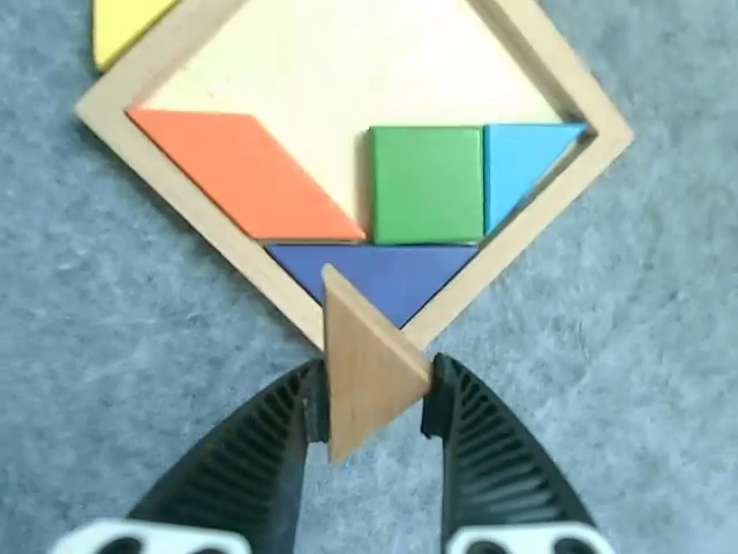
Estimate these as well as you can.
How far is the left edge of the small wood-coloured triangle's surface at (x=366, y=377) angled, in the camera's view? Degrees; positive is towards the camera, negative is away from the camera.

7

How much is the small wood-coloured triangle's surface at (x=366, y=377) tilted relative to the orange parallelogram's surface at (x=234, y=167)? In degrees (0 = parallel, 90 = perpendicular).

5°.

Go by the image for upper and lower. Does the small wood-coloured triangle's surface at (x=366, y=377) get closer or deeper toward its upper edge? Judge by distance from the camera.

Closer.

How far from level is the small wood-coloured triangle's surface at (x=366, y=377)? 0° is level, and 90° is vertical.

4°.

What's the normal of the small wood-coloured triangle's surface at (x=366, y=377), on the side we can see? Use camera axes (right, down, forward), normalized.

[0.11, 0.17, -0.98]

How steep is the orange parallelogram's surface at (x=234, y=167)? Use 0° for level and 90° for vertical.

4°.

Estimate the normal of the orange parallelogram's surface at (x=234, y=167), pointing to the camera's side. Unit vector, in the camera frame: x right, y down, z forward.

[0.20, 0.16, -0.97]

